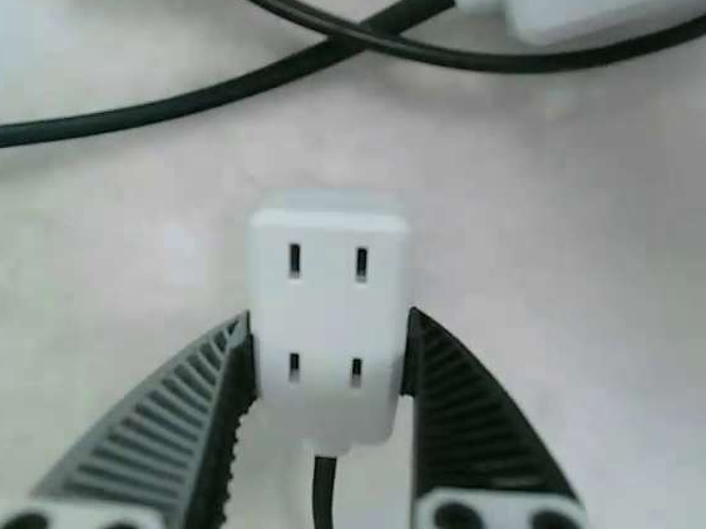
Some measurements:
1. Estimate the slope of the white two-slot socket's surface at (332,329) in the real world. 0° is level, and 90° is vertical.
2°
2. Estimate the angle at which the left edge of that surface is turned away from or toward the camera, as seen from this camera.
away by 6°
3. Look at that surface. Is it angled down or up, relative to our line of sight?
down
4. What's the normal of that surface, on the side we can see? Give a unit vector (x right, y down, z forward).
x=-0.06, y=0.30, z=-0.95
